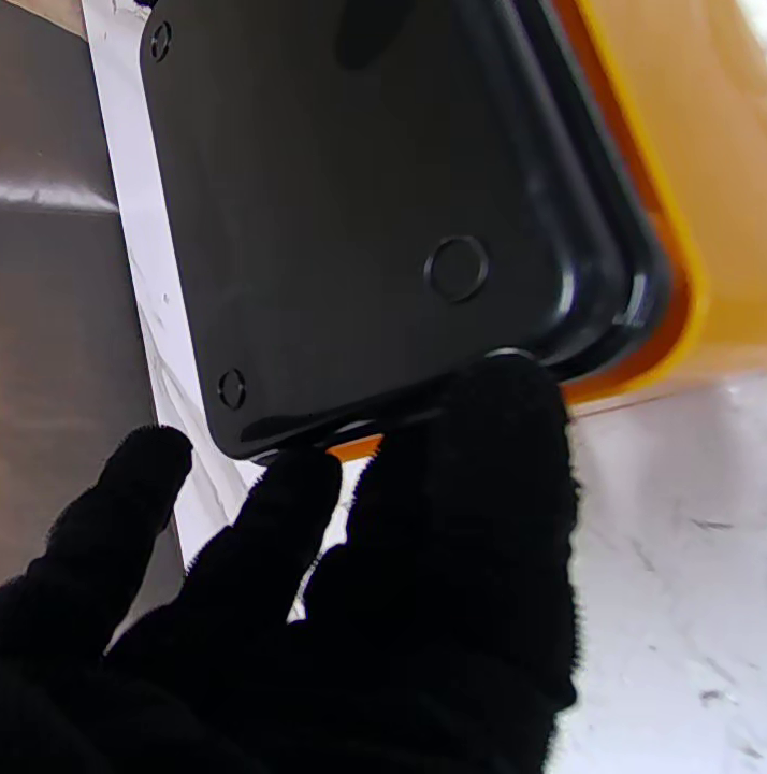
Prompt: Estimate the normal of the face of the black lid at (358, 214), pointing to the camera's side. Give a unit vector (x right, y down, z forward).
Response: [-0.61, 0.02, -0.79]

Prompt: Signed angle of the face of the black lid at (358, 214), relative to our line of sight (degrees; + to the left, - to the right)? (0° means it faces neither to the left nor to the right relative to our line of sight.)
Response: 41

